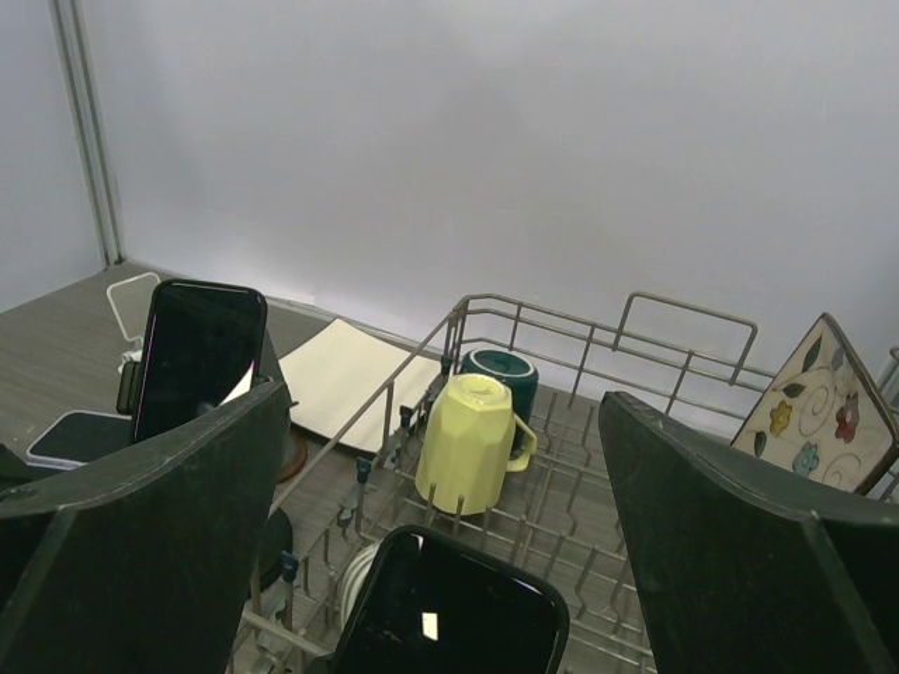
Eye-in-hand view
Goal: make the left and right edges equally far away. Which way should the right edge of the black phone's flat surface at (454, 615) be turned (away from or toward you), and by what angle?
Turn it away from me by 9 deg
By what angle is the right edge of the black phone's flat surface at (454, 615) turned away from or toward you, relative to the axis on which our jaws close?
Toward me by 9 deg
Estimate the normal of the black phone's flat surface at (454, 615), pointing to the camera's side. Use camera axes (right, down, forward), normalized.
(-0.16, -0.33, -0.93)
